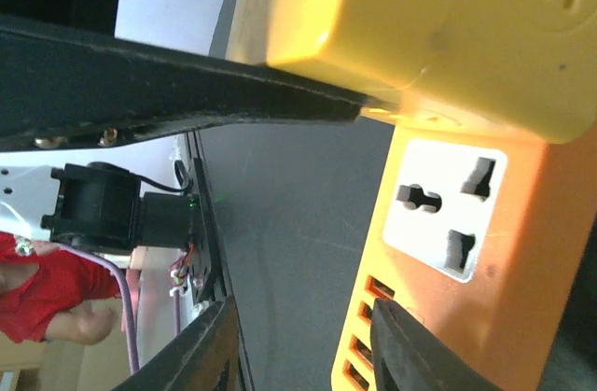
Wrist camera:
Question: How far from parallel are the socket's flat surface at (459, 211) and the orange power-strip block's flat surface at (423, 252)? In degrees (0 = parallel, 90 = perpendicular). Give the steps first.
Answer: Normal (right, down, forward): (-0.88, -0.13, -0.47)
Other normal: (-0.88, -0.12, -0.46)
Result: 1 degree

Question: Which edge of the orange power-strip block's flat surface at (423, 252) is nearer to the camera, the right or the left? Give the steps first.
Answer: Normal (right, down, forward): (-0.88, -0.12, -0.46)
Result: right

